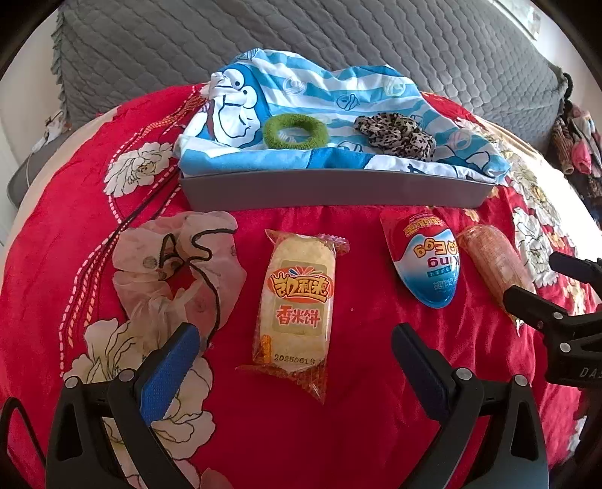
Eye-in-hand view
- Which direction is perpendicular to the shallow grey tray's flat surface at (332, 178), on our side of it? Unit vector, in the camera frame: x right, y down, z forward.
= x=0.10, y=0.80, z=-0.60
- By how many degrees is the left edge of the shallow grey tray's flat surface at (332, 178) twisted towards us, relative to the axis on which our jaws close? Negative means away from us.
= 5
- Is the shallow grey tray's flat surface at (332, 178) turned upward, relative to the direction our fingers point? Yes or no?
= No.
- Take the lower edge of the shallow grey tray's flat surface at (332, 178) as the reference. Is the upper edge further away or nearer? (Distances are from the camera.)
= Nearer.
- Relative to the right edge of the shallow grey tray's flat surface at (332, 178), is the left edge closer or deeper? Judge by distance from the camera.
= Closer.
